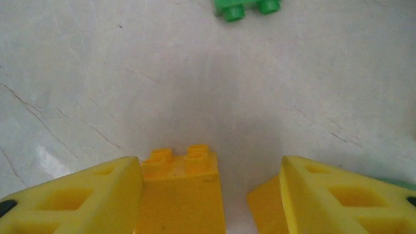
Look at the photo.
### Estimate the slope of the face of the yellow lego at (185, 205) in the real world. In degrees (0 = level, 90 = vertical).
2 deg.

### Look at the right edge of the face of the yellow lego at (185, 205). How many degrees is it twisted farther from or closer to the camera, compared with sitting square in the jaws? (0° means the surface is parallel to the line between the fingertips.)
0 deg.

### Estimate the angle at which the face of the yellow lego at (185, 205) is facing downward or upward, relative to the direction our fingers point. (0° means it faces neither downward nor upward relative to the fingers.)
Up by 27 deg.

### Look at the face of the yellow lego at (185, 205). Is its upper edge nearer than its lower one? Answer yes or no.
Yes.

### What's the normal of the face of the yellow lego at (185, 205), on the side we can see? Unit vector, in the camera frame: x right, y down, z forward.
x=-0.01, y=0.17, z=-0.99

